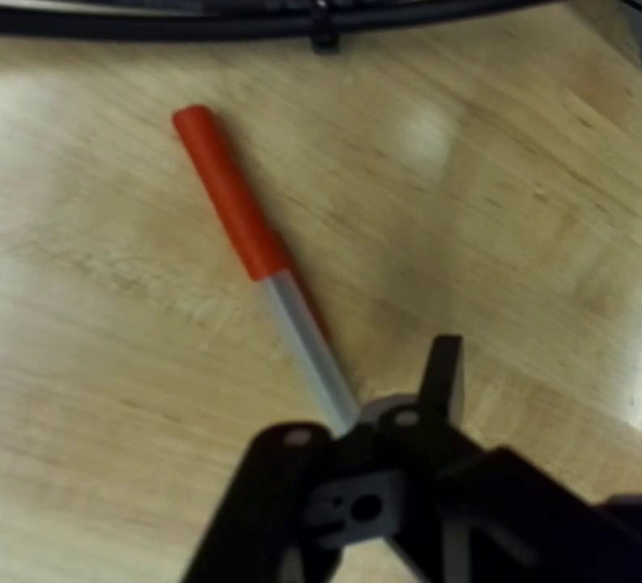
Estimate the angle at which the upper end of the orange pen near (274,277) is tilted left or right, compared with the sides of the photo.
27° left
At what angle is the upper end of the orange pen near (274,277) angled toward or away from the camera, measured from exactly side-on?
7° toward the camera
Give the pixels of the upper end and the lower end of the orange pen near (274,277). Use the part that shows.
(187,107) and (351,429)
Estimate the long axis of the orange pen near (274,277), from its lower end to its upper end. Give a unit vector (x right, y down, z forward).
x=-0.41, y=-0.89, z=-0.17
